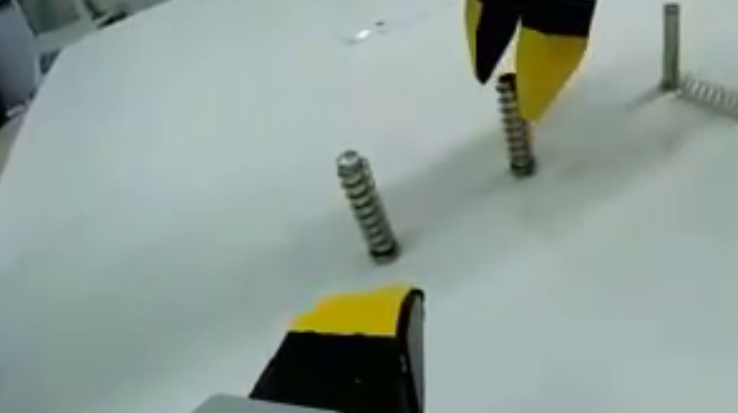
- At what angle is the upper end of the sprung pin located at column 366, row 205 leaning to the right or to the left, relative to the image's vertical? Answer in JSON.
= {"direction": "left", "degrees": 22}
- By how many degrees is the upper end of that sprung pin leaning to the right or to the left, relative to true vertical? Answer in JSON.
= {"direction": "right", "degrees": 1}
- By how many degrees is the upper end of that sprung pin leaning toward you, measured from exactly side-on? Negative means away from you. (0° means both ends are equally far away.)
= 36
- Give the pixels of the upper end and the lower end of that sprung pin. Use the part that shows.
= column 346, row 151 and column 388, row 258
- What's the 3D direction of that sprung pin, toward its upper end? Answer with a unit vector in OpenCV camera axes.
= (-0.29, -0.76, -0.59)
